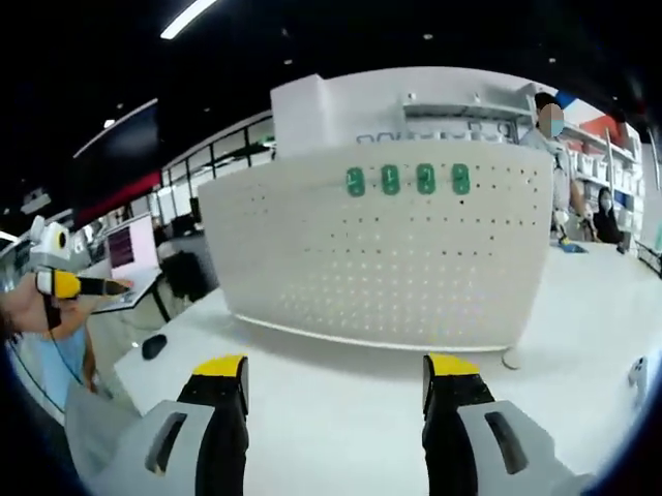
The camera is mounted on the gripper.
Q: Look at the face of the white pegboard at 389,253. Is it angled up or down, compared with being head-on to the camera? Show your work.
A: Normal (right, down, forward): [-0.36, 0.33, -0.87]
Result: down
